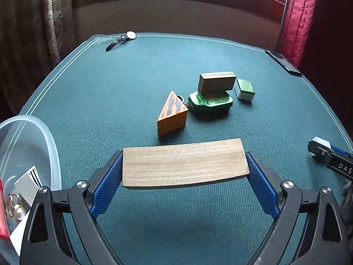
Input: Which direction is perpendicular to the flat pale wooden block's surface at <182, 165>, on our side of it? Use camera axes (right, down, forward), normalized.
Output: x=-0.01, y=-0.48, z=-0.88
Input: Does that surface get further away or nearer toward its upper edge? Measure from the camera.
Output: further away
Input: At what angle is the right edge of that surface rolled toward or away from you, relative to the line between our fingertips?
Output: 1 degree away
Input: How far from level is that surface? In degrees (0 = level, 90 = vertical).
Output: 10 degrees
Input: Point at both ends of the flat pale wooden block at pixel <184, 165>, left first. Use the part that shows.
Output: <121, 169> and <247, 154>
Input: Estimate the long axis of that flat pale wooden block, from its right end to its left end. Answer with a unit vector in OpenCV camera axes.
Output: x=-0.99, y=0.10, z=-0.05
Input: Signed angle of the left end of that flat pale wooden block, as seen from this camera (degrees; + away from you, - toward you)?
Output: -5
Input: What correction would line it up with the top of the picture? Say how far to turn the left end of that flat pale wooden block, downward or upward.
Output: turn it 7 degrees up
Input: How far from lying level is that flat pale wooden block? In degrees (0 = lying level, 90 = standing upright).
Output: 6 degrees
